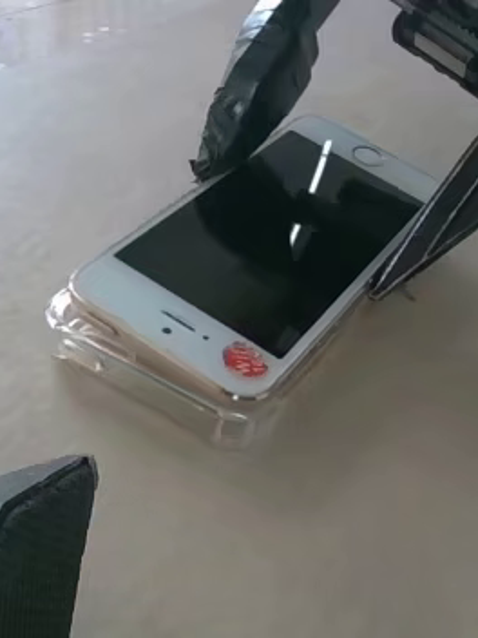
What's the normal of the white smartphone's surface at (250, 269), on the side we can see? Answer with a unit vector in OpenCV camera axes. [0.17, -0.69, -0.71]
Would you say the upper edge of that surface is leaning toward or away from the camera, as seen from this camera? away
